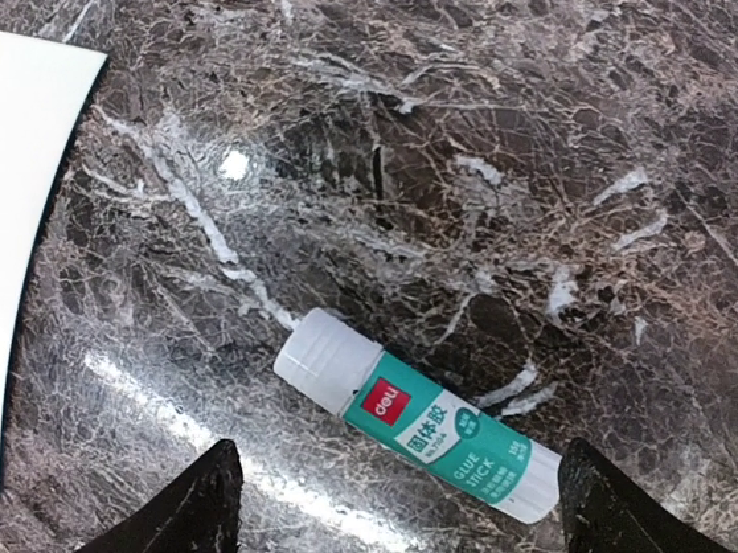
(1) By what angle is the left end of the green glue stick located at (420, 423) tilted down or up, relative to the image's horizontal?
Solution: 32° up.
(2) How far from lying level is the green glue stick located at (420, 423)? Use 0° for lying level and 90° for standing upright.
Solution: 2°.
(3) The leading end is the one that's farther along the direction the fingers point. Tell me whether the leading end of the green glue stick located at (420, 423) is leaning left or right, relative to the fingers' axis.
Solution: Left.
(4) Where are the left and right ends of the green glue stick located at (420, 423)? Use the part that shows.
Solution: (290, 335) and (557, 502)
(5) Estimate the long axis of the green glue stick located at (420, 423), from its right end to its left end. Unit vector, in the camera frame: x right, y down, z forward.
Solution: [-0.82, -0.55, 0.13]
